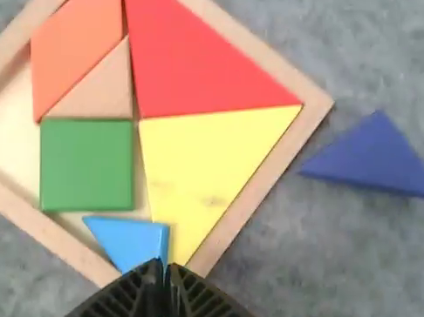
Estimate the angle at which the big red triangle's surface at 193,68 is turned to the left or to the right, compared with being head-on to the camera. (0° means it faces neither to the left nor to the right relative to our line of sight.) to the right by 9°
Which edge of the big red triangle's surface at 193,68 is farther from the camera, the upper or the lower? the upper edge
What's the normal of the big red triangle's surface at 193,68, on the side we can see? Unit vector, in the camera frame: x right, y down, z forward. x=0.19, y=-0.19, z=-0.96
